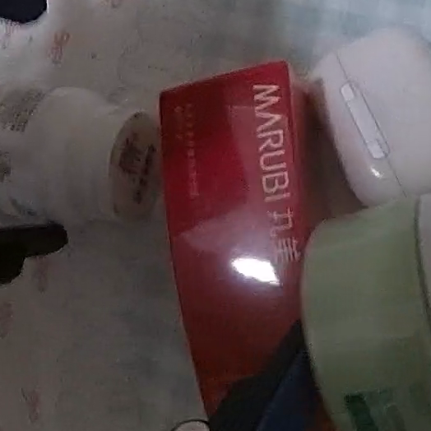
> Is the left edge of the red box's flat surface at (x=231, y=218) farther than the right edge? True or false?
True.
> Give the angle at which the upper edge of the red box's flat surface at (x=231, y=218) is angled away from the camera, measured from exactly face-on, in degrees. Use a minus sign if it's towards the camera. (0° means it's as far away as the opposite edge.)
6
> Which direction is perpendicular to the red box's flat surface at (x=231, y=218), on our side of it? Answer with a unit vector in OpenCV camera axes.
(-0.41, -0.11, -0.91)
